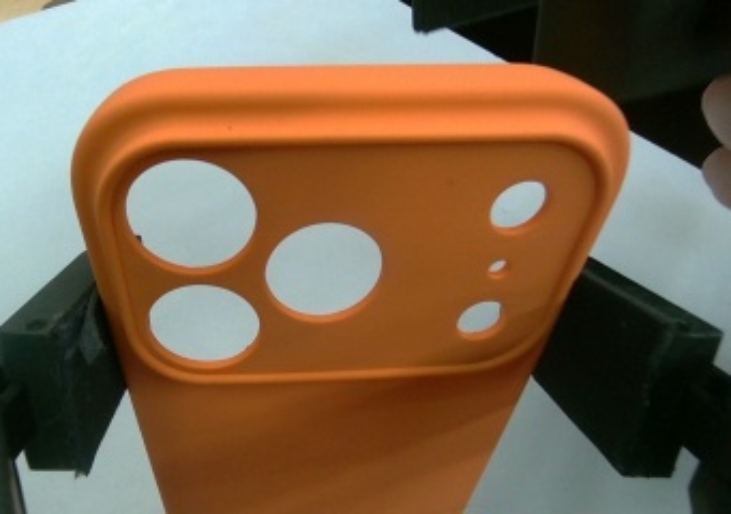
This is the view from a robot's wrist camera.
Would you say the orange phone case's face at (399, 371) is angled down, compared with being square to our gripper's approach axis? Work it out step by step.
Normal (right, down, forward): [0.22, 0.54, -0.81]
Fingers: [-0.18, -0.32, 0.93]
Result: Yep
